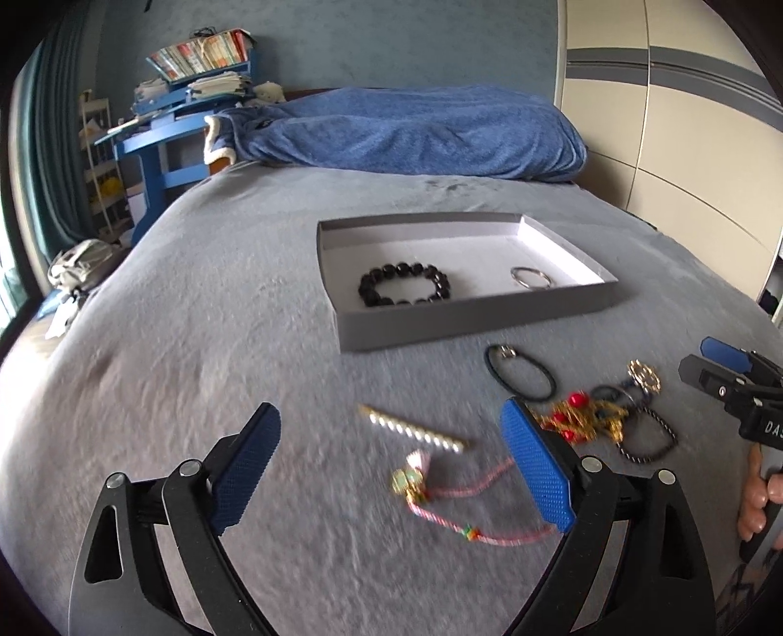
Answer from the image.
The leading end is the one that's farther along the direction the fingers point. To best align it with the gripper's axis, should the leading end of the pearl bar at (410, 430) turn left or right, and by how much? turn it right by 66°
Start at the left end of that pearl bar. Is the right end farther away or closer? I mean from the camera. closer
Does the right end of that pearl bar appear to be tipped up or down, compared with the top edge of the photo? down
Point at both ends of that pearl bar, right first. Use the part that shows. (465, 448) and (356, 409)
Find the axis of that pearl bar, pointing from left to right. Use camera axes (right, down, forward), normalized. [0.90, 0.26, -0.34]
